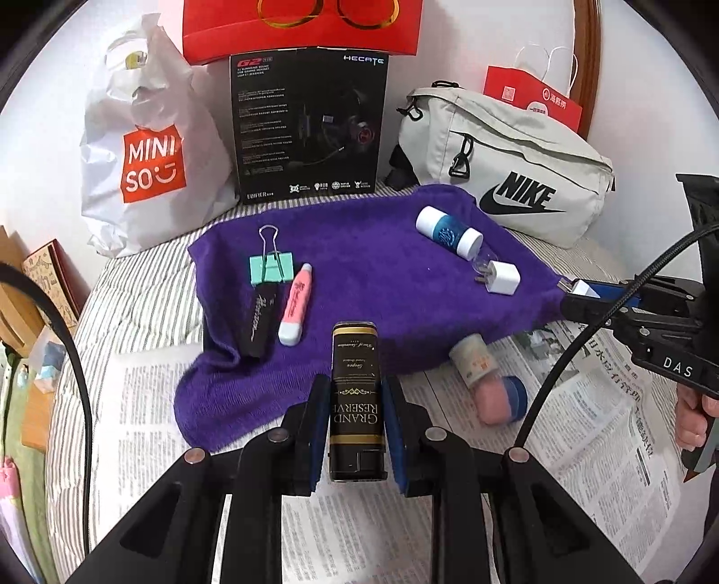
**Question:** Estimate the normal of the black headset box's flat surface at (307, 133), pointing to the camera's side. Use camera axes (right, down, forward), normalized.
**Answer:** x=0.27, y=0.68, z=-0.68

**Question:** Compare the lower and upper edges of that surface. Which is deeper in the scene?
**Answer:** lower

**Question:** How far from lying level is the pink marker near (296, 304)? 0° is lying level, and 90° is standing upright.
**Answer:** 1°

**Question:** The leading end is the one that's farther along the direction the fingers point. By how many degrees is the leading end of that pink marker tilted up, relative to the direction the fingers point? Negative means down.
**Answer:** 33

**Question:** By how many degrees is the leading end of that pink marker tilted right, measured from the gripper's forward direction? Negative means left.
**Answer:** 3

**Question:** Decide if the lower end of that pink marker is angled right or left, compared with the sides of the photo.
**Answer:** left

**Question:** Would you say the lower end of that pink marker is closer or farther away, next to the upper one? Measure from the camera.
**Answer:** closer

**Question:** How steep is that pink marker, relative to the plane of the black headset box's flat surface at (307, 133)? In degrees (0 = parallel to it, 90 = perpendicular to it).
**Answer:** 72°

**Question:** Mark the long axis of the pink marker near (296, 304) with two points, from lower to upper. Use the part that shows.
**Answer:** (286, 346) and (307, 263)

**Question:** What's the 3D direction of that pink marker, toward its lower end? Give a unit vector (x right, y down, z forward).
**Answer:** x=-0.03, y=0.69, z=-0.72

